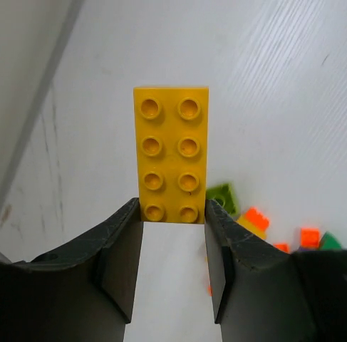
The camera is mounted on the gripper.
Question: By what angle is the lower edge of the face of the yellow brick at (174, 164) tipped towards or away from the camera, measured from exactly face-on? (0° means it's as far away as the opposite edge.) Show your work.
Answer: Normal (right, down, forward): (-0.09, 0.32, -0.94)
Result: away from the camera by 17°

